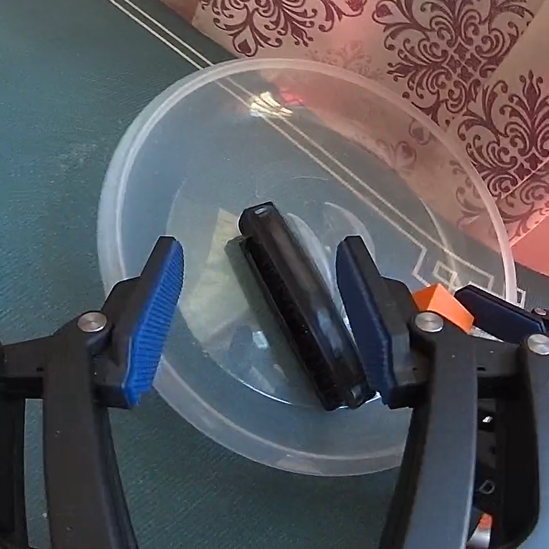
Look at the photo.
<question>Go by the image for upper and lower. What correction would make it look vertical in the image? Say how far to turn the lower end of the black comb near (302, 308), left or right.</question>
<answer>turn it left by 27°</answer>
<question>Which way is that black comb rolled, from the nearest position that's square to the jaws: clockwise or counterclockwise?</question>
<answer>counterclockwise</answer>
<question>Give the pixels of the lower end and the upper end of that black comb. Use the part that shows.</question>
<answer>(354, 409) and (252, 206)</answer>
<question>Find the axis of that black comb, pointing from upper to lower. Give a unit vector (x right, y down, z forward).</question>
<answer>x=0.43, y=0.89, z=-0.13</answer>
